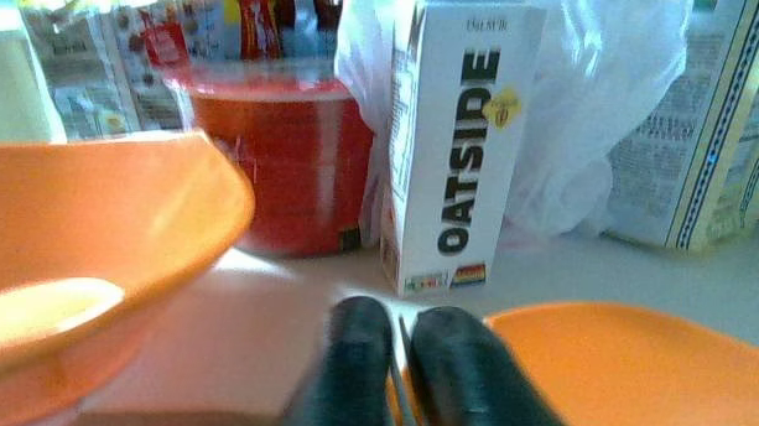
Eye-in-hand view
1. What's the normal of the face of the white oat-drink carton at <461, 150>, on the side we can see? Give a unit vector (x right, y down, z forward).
[0.22, 0.44, -0.87]
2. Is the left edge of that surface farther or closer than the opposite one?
closer
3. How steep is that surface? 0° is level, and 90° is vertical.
85°
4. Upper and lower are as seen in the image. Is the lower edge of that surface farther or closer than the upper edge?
farther
